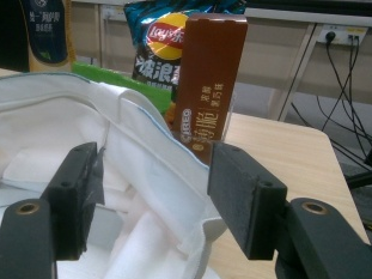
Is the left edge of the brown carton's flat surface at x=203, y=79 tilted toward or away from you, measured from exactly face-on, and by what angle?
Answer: away by 2°
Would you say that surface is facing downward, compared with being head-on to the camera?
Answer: yes
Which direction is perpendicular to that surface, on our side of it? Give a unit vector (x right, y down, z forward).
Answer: x=-0.11, y=0.51, z=-0.85
